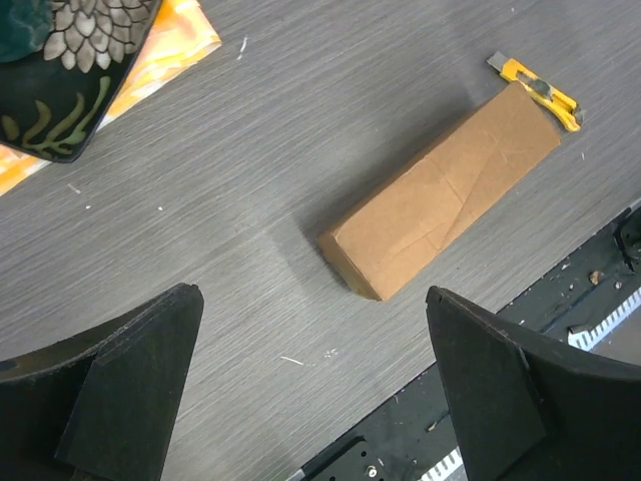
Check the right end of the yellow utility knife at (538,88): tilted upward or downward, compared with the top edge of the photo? down
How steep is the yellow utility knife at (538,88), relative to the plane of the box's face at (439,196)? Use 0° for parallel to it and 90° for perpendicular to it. 8°
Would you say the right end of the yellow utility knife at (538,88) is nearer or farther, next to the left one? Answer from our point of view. farther
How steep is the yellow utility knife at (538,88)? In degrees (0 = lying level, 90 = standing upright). 1°
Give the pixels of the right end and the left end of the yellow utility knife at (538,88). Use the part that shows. (585,123) and (492,54)
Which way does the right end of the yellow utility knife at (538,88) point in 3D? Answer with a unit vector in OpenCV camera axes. x=0.87, y=0.41, z=0.28
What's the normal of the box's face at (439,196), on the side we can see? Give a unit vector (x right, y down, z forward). x=0.20, y=-0.08, z=-0.98
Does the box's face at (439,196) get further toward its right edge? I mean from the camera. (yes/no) yes
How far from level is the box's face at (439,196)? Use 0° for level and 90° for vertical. 10°
